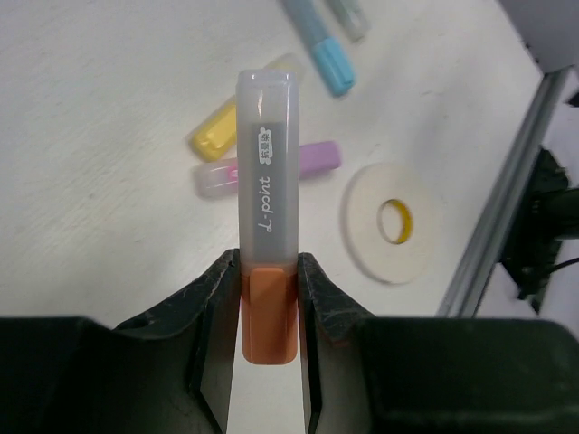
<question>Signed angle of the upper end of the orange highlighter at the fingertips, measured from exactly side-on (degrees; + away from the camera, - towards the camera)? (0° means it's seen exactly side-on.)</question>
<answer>-3</answer>
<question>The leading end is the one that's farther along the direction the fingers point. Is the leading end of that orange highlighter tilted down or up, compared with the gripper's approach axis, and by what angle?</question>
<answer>42° up</answer>
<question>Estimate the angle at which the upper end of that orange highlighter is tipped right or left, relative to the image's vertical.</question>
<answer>1° left</answer>
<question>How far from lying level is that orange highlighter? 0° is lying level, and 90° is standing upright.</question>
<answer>10°</answer>
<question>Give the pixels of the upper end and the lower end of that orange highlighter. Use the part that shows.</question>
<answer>(266, 70) and (270, 364)</answer>
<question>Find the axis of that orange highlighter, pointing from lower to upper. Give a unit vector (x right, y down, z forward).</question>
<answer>[-0.01, -1.00, -0.04]</answer>
